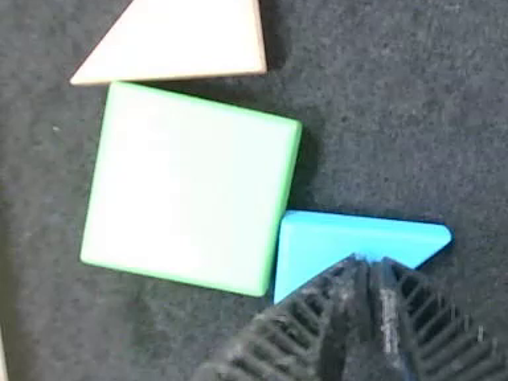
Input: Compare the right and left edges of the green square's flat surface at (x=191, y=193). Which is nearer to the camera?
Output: the right edge
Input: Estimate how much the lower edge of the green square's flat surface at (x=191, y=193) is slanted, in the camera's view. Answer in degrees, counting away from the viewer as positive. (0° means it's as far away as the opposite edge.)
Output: 6
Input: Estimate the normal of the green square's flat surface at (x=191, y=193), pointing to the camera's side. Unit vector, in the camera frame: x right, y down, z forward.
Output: x=-0.23, y=0.09, z=-0.97
